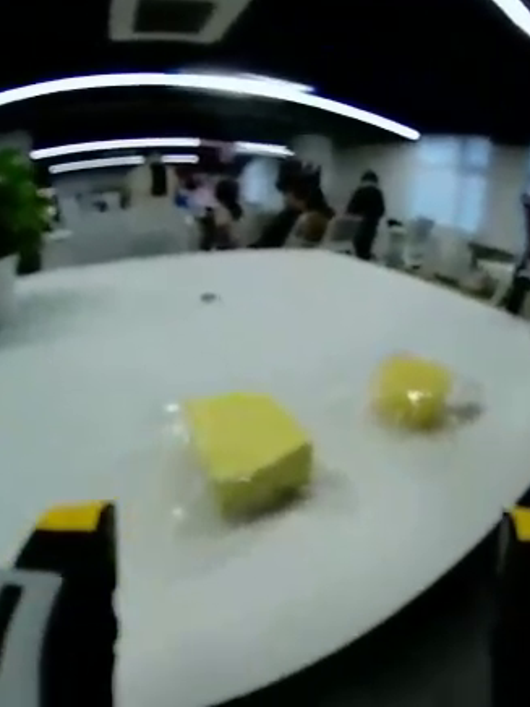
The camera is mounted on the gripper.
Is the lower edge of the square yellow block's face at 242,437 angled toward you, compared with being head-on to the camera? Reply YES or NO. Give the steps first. Normal (right, down, forward): [0.04, -0.90, -0.43]
Result: YES
